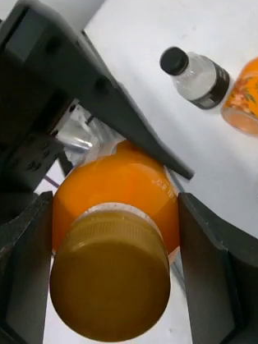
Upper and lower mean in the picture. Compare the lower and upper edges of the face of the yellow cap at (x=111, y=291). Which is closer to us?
Upper

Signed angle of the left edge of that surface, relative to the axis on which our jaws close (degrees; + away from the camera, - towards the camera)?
0

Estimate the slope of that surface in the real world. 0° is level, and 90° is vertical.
47 deg

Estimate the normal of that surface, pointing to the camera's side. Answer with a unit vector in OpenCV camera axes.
x=0.02, y=0.20, z=-0.98

